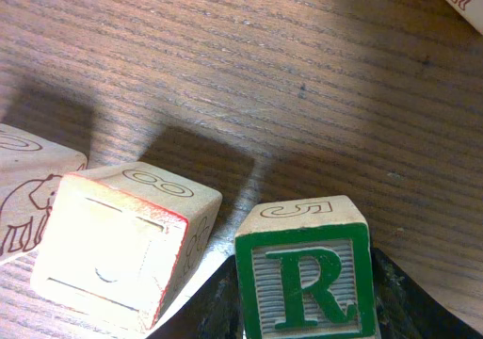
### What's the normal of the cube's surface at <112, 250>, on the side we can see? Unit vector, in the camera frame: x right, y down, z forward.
[-0.19, 0.10, -0.98]

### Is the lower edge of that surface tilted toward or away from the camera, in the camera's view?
Away.

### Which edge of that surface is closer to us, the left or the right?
Right.

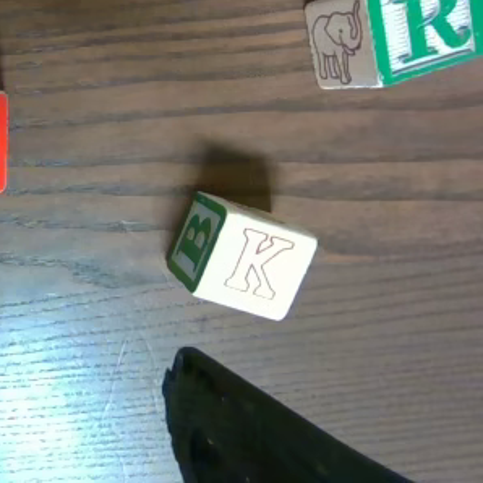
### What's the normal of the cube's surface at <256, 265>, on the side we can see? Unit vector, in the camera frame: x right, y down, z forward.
[0.40, 0.30, -0.87]

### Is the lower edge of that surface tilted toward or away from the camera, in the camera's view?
Away.

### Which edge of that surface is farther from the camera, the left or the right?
Right.

